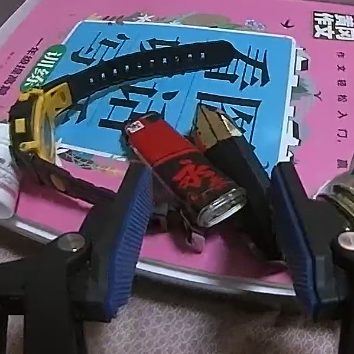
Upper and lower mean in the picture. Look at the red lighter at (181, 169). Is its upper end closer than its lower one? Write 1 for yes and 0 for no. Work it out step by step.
Ends: upper (134, 116); lower (229, 220)
Axis, lower to upper (right, down, forward): x=-0.47, y=-0.55, z=0.69
Result: 0

